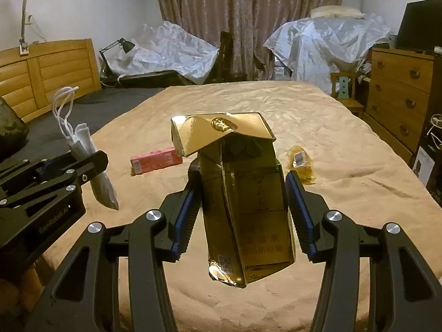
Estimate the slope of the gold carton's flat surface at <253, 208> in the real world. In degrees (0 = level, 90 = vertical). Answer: 56 degrees.
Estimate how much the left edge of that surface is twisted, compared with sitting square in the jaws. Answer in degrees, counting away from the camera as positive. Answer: -6
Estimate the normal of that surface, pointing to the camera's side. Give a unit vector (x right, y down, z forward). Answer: [0.00, -0.03, -1.00]
